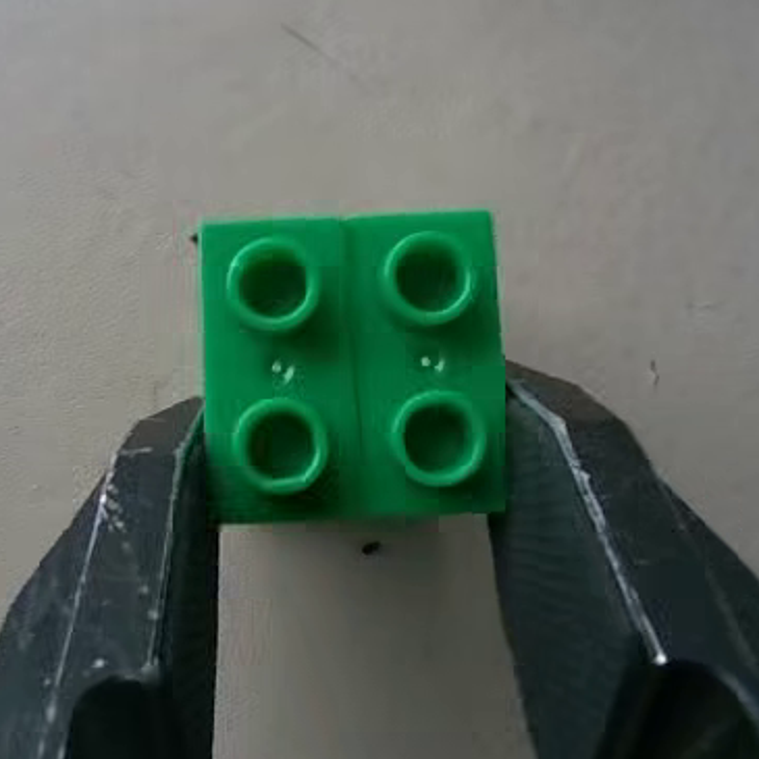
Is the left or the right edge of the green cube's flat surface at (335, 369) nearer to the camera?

the right edge

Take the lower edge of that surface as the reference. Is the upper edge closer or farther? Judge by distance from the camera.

farther

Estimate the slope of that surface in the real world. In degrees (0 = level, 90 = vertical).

16°

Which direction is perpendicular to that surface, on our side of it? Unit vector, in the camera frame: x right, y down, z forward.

[-0.09, -0.15, -0.98]

